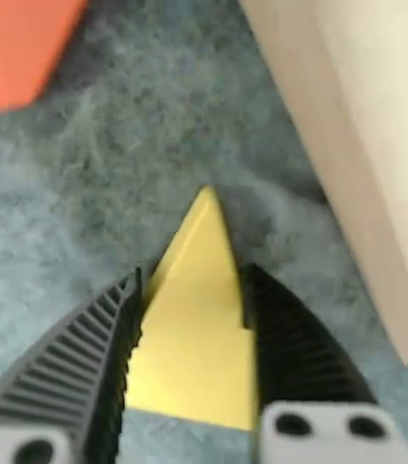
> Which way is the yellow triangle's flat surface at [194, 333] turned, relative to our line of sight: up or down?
Down.
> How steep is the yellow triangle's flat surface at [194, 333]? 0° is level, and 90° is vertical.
5 deg.
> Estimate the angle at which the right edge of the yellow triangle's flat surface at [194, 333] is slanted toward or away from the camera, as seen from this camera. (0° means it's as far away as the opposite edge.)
6 deg away.
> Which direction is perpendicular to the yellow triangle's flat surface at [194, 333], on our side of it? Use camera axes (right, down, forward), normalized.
[0.10, 0.53, -0.84]
